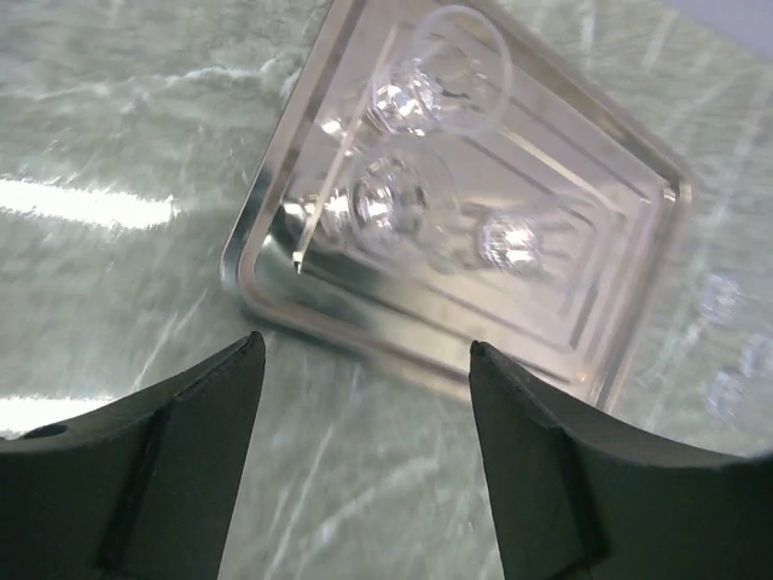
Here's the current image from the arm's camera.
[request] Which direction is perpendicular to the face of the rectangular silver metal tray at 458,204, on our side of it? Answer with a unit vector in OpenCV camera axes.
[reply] (0.39, 0.11, -0.92)
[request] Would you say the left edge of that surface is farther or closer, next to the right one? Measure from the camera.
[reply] Closer
